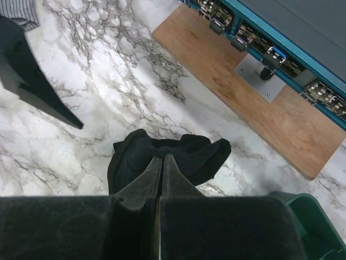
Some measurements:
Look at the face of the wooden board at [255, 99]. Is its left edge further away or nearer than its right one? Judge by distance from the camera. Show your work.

Normal (right, down, forward): x=0.07, y=-0.09, z=-0.99
Result: nearer

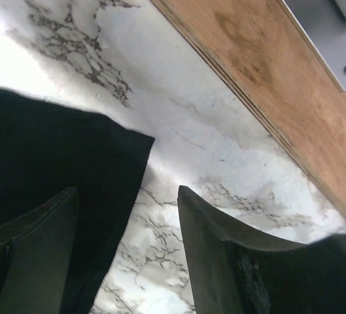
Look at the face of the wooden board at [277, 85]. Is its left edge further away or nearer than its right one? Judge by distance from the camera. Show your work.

Normal (right, down, forward): x=0.42, y=0.19, z=-0.89
Result: nearer

